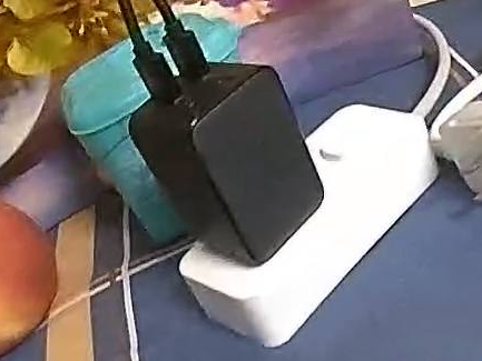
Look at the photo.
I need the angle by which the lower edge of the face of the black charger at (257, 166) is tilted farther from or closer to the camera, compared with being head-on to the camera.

Farther by 13 degrees.

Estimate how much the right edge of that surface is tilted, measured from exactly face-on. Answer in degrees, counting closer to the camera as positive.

-42

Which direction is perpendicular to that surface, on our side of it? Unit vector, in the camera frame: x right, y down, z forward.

x=0.64, y=0.18, z=-0.75

